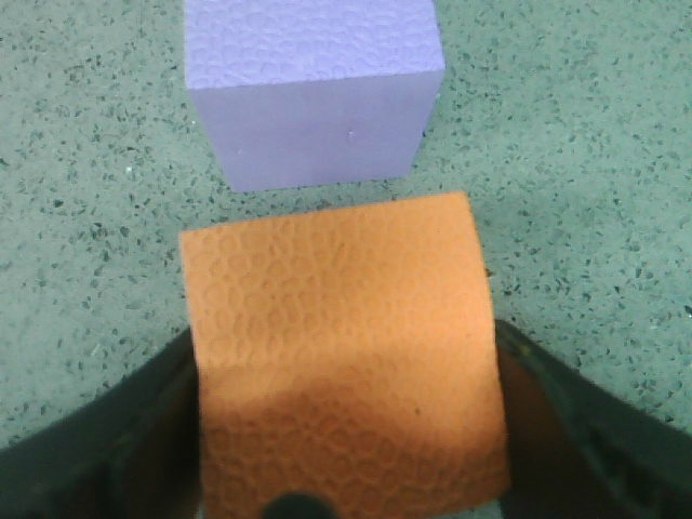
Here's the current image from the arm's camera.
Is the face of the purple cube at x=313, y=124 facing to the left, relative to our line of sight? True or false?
false
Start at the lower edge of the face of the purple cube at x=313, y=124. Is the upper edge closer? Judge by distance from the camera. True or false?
true
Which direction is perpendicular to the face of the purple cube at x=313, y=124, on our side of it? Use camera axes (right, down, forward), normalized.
(0.10, 0.96, -0.27)
